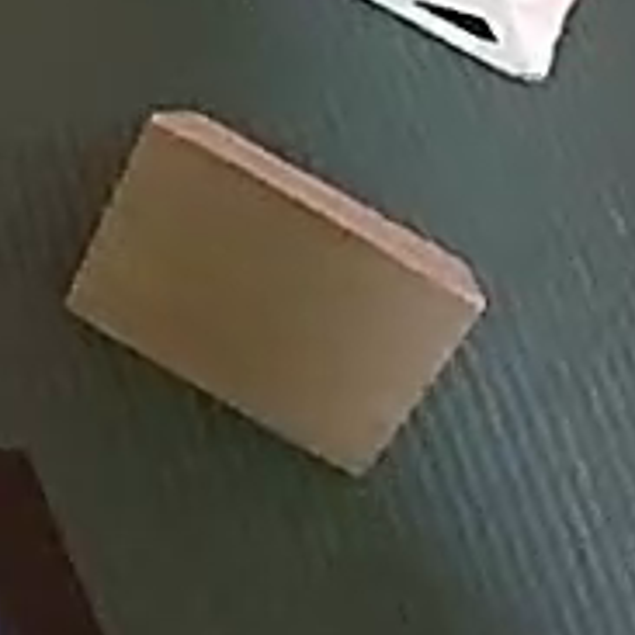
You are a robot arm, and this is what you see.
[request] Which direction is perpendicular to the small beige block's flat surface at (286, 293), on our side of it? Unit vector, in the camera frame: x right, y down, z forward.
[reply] [-0.26, 0.48, -0.83]
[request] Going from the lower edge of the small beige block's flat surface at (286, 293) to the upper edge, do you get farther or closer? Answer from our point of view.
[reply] closer
